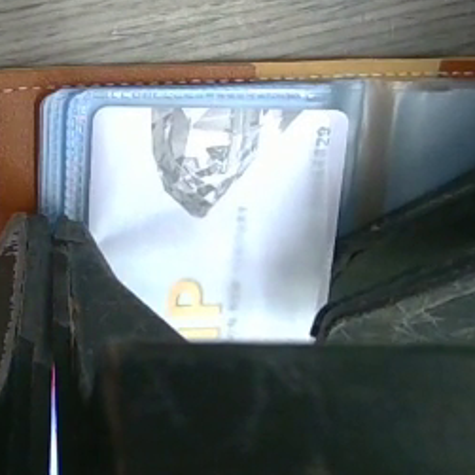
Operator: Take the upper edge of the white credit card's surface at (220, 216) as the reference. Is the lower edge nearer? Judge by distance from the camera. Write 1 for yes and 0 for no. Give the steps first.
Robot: Normal (right, down, forward): [0.36, 0.29, -0.89]
Result: 0
